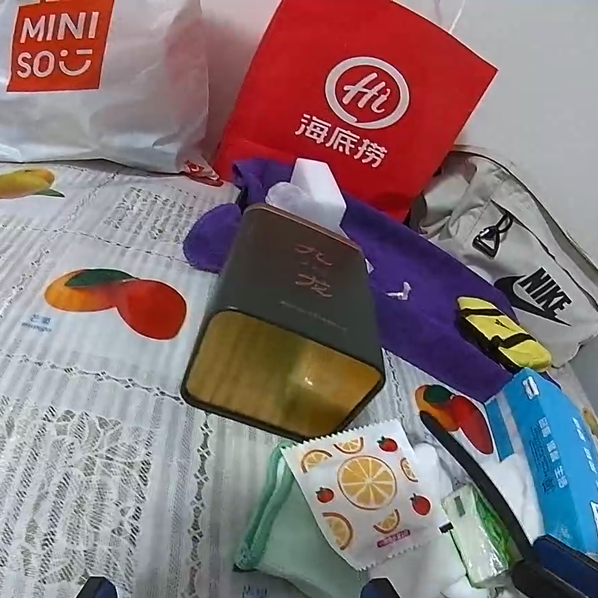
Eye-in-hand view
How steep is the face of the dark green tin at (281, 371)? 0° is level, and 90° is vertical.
89°
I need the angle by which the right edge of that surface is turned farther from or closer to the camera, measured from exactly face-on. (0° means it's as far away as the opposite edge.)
closer by 6°
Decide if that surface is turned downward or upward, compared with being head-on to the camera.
down
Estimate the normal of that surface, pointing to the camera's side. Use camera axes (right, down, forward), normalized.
x=-0.04, y=0.54, z=-0.84
